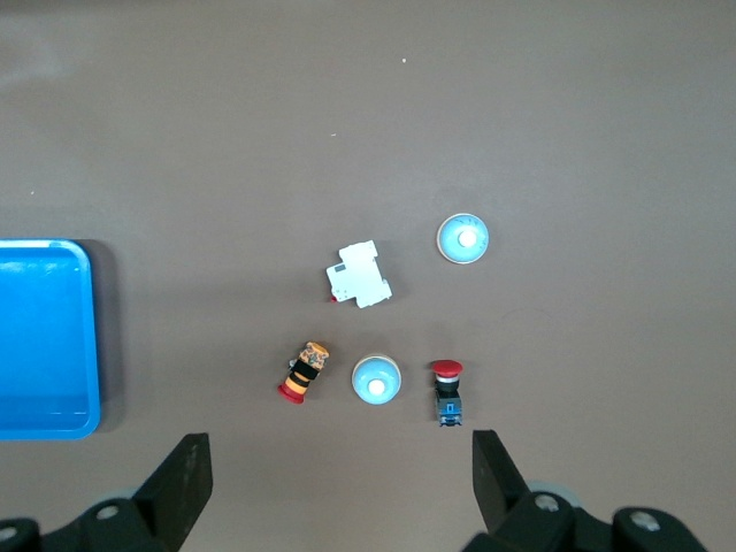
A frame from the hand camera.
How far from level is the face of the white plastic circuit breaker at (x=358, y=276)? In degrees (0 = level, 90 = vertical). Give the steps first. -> Normal (right, down, forward): [-0.03, 0.09, -1.00]
Up: [-0.03, 0.09, -1.00]
Result: 0°
